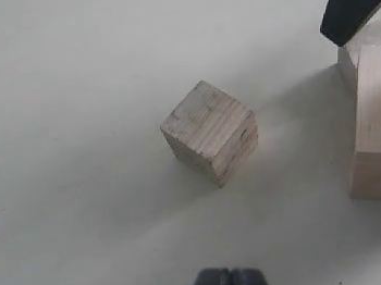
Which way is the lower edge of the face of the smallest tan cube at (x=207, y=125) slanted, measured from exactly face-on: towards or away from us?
towards

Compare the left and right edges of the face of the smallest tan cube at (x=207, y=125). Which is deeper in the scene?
left

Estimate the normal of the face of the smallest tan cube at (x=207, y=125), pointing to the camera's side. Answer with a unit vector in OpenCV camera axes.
[-0.20, -0.46, -0.86]

